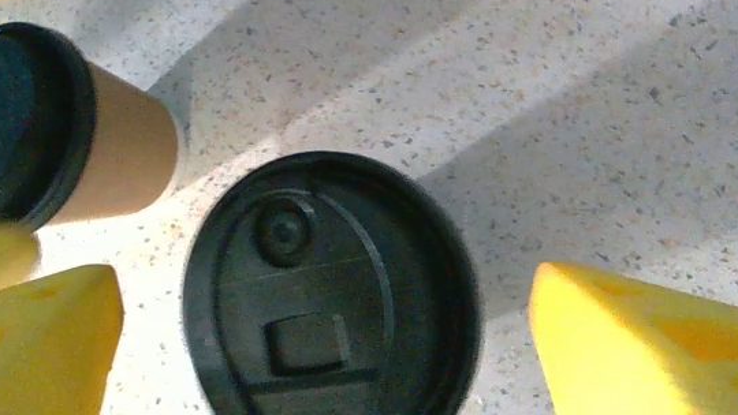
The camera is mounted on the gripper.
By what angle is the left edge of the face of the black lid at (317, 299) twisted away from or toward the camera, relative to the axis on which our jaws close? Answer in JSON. {"direction": "away", "degrees": 20}
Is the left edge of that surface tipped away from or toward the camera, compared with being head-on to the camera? Away
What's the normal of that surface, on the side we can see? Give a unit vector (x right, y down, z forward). [-0.26, -0.03, -0.97]
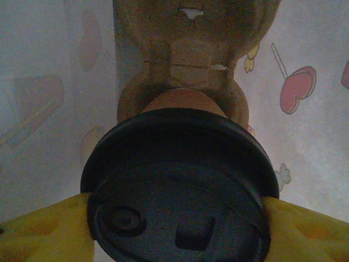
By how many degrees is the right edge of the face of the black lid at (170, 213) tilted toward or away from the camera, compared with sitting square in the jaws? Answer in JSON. {"direction": "toward", "degrees": 4}
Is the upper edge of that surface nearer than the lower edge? Yep
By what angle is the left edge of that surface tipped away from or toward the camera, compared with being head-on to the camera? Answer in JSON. {"direction": "away", "degrees": 8}
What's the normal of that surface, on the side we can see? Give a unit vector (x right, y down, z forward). [-0.08, 0.46, -0.88]
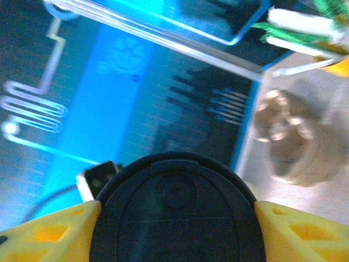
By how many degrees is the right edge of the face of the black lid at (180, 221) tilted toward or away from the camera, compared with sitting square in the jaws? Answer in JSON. {"direction": "away", "degrees": 2}
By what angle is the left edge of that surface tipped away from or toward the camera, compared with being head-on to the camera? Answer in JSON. {"direction": "toward", "degrees": 3}
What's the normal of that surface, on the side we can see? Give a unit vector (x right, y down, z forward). [0.02, -0.46, -0.89]
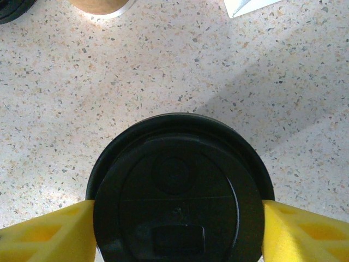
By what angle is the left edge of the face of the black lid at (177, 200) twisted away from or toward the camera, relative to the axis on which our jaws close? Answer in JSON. {"direction": "away", "degrees": 2}
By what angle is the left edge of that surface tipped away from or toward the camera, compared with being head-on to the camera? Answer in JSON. {"direction": "away", "degrees": 2}
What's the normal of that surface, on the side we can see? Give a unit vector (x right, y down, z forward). [-0.05, 0.03, -1.00]
